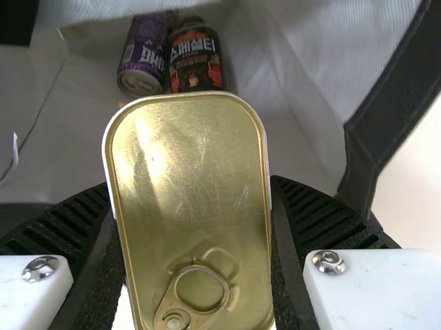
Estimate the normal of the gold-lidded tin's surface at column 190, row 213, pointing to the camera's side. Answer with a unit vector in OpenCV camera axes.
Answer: [0.10, 0.07, -0.99]
